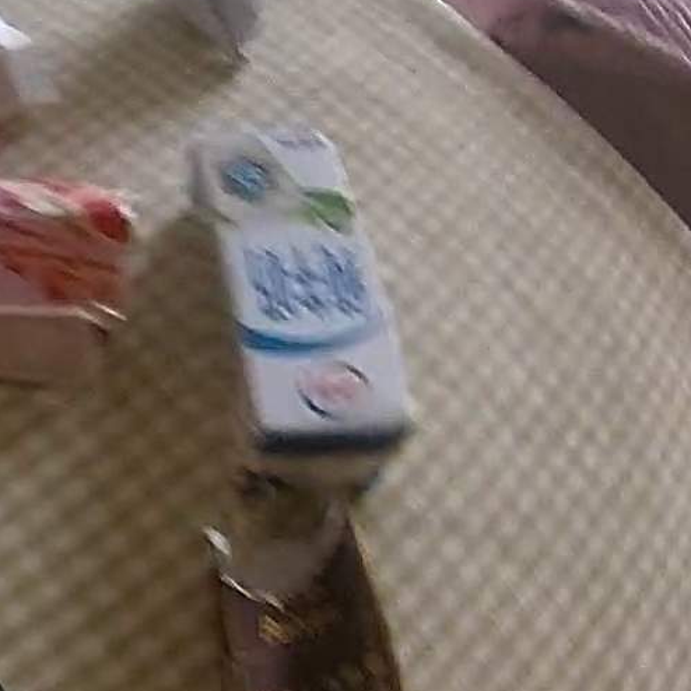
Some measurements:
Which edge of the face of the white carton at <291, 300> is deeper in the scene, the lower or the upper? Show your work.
Normal (right, down, forward): (0.28, -0.54, -0.79)
Result: The upper edge
